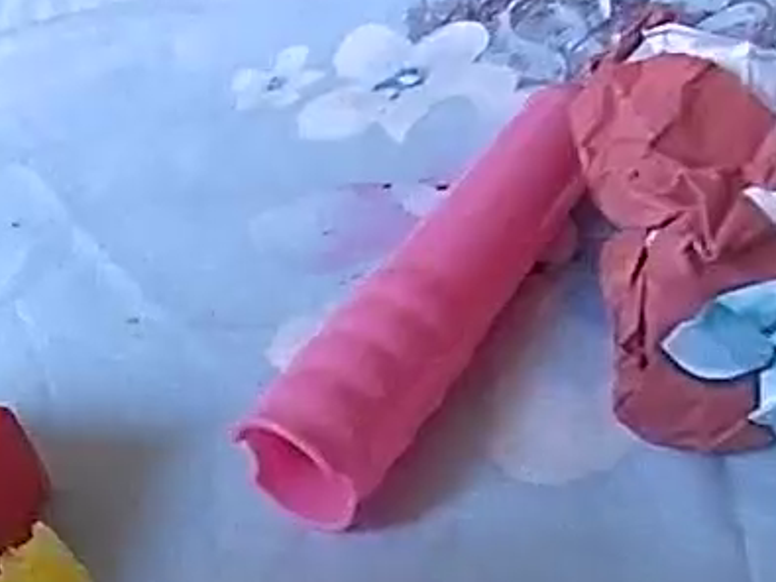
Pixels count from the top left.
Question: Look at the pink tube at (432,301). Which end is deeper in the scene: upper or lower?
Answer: upper

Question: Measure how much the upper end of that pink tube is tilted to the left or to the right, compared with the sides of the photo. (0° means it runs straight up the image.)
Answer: 39 deg right

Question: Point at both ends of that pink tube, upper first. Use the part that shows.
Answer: (588,102) and (272,498)

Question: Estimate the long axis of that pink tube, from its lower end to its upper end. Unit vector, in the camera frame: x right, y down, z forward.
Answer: [0.52, -0.60, 0.61]

